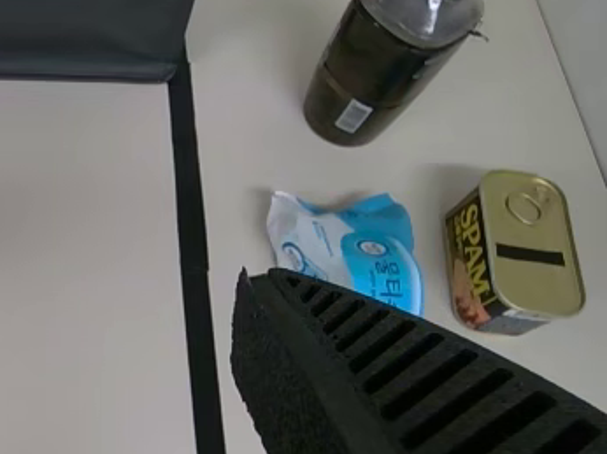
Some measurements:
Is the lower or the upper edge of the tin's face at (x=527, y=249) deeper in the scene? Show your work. Normal (right, down, forward): x=0.32, y=-0.47, z=-0.82
Result: Upper.
